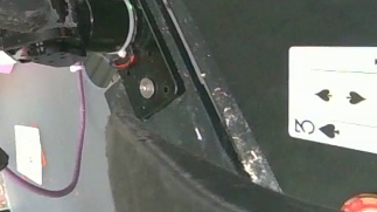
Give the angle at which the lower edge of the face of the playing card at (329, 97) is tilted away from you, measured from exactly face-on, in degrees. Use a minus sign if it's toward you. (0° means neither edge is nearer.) 6
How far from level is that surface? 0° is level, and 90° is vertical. 0 degrees
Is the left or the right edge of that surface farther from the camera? left
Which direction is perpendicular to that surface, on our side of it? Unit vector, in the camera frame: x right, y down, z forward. (-0.72, 0.09, -0.69)
